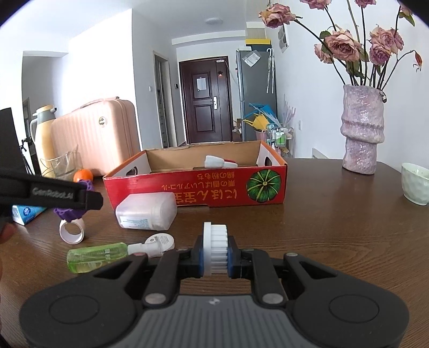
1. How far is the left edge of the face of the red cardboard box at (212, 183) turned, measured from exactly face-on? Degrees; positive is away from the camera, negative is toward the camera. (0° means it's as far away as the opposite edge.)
3
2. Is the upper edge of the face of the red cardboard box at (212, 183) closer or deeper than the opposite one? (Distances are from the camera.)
Closer.
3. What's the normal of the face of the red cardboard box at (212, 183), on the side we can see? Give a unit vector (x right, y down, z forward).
x=-0.03, y=0.39, z=-0.92
